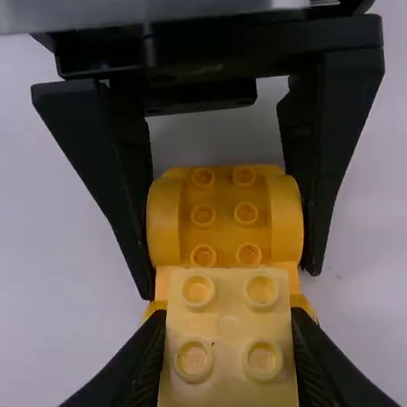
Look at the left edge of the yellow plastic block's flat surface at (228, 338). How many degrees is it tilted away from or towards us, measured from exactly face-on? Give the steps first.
Normal (right, down, forward): x=-0.08, y=-0.49, z=-0.87
Result: Away by 1 degree
